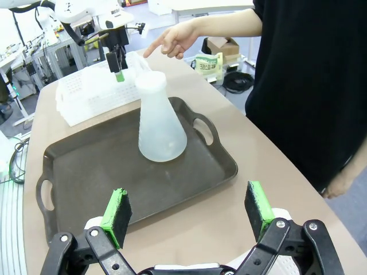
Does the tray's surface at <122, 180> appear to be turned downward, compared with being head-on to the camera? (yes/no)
No
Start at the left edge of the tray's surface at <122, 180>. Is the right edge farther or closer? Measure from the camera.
Closer
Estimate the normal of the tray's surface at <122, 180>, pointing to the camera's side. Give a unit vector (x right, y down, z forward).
x=-0.08, y=-0.68, z=-0.73
